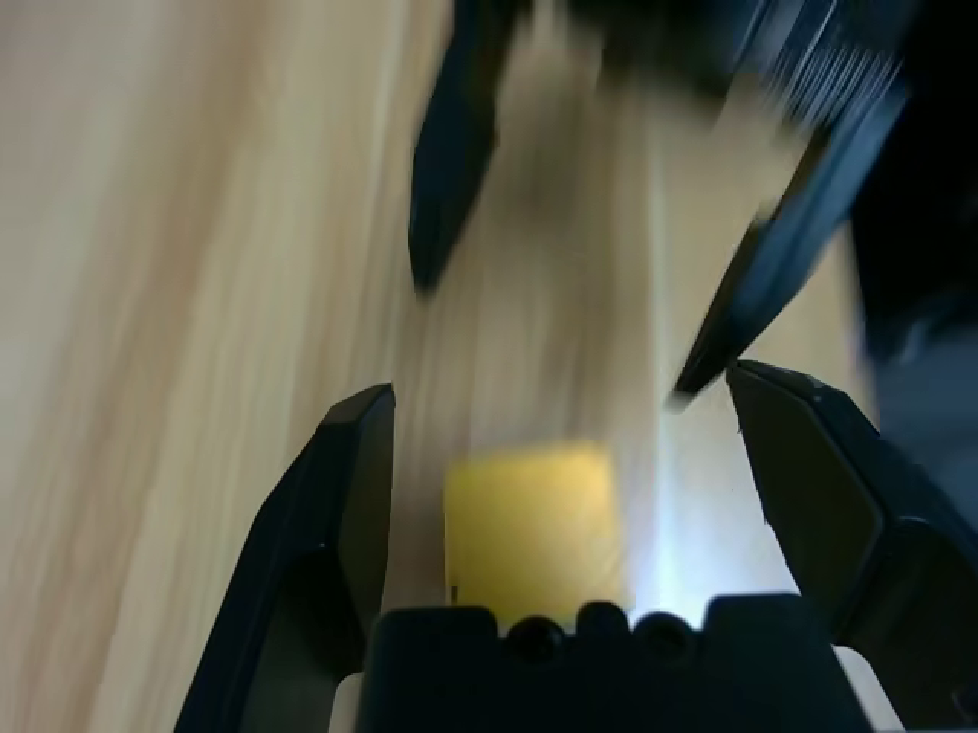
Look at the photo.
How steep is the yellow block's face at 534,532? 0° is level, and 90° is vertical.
3 degrees
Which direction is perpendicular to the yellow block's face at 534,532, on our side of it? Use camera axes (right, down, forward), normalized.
(-0.09, -0.33, -0.94)
